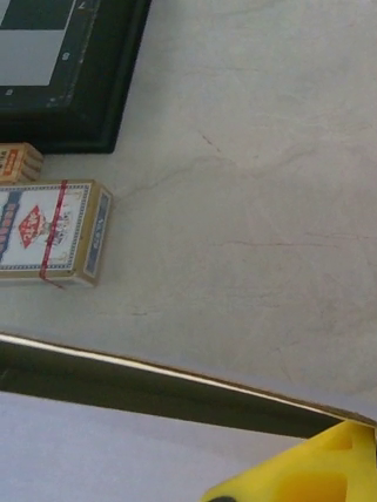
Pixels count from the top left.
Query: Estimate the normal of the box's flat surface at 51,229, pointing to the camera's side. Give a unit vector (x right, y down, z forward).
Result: (-0.37, -0.38, -0.85)
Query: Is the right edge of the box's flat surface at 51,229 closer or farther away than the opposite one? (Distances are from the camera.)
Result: closer
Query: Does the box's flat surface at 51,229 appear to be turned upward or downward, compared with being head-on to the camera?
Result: up
